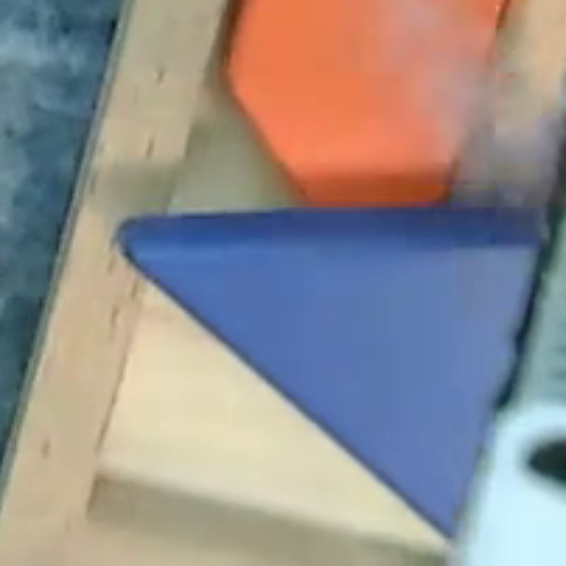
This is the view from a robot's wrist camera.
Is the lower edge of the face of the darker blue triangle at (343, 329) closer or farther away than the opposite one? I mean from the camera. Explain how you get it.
Normal (right, down, forward): [0.13, 0.45, -0.88]
Result: farther away

